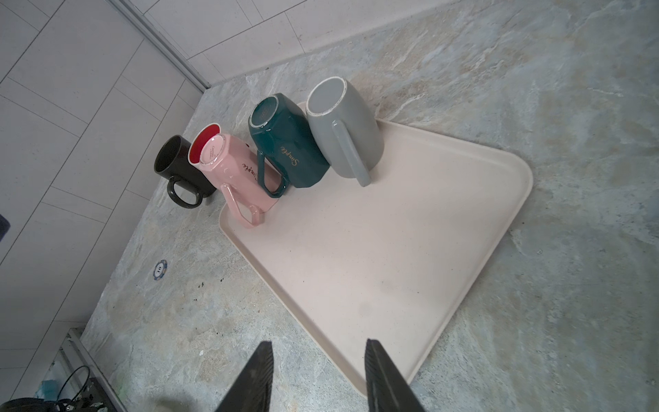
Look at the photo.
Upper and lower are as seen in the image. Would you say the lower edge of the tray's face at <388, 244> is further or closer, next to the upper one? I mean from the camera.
Closer
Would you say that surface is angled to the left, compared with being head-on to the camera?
Yes
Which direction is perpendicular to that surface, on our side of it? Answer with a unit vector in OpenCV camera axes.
[-0.43, -0.42, -0.80]
